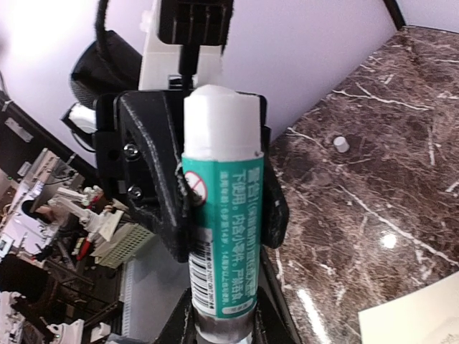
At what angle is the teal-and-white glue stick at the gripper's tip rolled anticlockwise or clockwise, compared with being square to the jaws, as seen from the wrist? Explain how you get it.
Ends: upper (220, 85); lower (225, 343)
Axis, lower to upper (right, down, forward): x=-0.01, y=-0.99, z=-0.16
Fingers: x=-0.02, y=-0.43, z=0.90
Result: Anticlockwise by 1°.

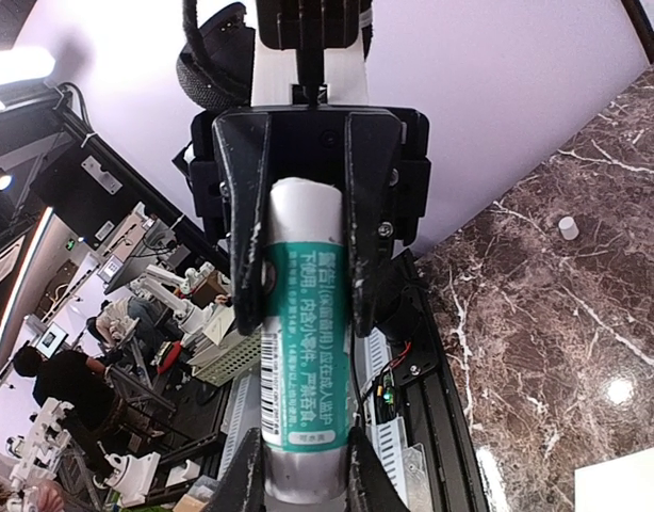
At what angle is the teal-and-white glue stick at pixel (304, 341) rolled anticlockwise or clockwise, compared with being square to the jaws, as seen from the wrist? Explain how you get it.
Ends: upper (303, 178); lower (305, 503)
Axis, lower to upper (right, down, forward): x=-0.02, y=-0.99, z=0.13
Fingers: x=-0.05, y=-0.43, z=0.90
Result: 0°.

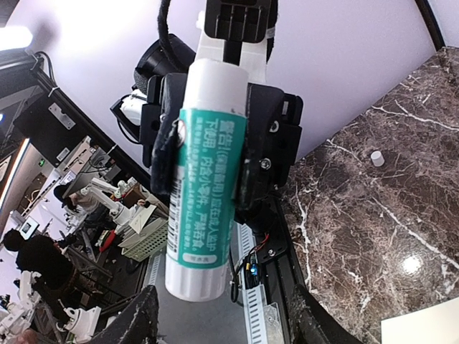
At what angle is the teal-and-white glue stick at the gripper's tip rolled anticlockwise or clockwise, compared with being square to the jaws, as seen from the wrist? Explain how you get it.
Ends: upper (219, 60); lower (192, 301)
Axis, lower to upper (right, down, forward): x=0.13, y=-0.98, z=-0.12
Fingers: x=-0.02, y=-0.43, z=0.90
Result: Clockwise by 8°.

